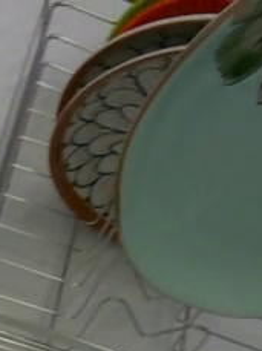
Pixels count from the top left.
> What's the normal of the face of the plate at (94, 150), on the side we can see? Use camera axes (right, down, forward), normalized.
(0.07, 0.71, -0.70)
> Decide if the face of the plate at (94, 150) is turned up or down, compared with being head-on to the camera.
down
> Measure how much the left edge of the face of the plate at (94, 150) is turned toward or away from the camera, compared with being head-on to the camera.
toward the camera by 3°
